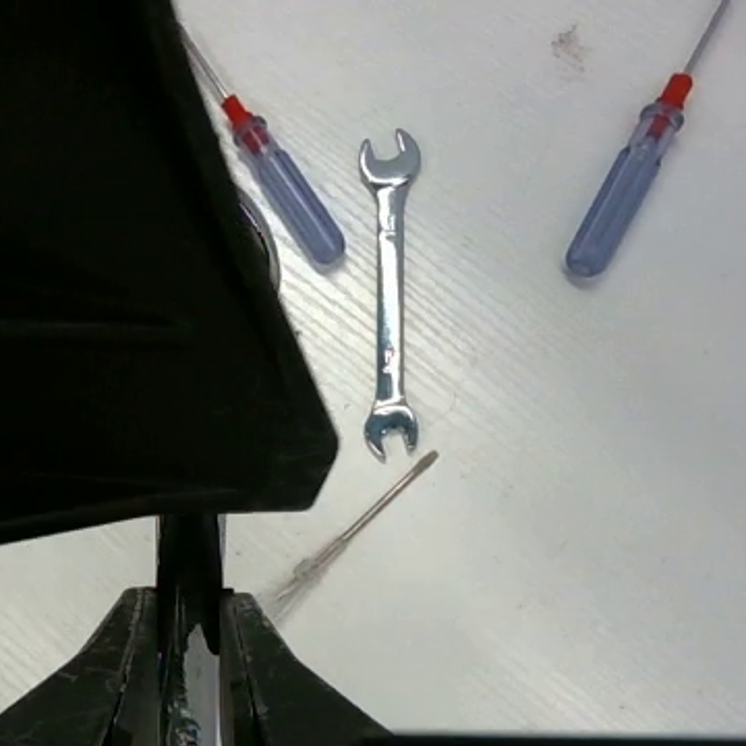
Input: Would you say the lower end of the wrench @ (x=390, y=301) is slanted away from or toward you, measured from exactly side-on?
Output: Toward.
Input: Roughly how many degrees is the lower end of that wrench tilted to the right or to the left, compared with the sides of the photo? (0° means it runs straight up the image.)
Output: 0°.
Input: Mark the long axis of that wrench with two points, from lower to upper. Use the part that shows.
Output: (x=391, y=461) and (x=389, y=130)
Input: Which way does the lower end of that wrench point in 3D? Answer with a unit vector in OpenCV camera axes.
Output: x=0.01, y=0.97, z=-0.24
